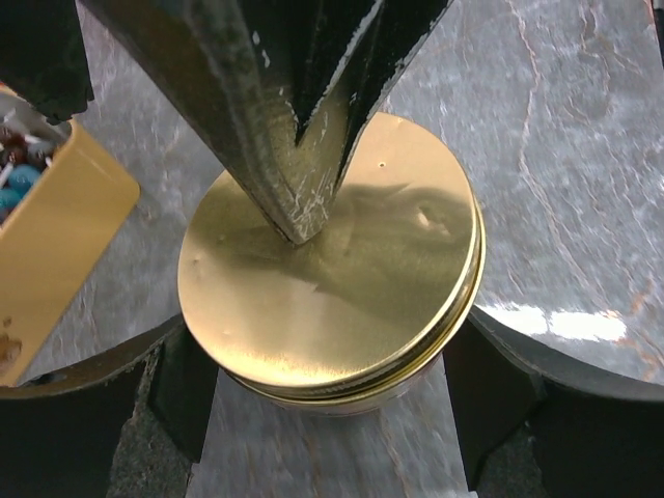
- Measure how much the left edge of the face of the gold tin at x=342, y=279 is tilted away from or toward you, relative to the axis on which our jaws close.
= away by 14 degrees
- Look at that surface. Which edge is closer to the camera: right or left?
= right
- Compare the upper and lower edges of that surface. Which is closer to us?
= lower
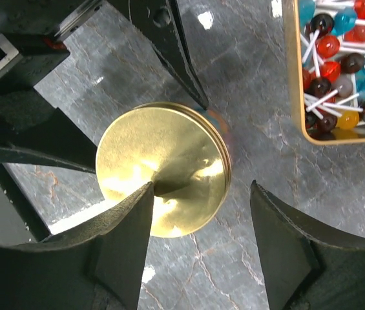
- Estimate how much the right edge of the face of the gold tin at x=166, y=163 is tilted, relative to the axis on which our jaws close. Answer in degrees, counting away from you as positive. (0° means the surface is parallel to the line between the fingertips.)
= -12
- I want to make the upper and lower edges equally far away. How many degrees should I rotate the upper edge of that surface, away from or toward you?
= turn it away from me by 16 degrees
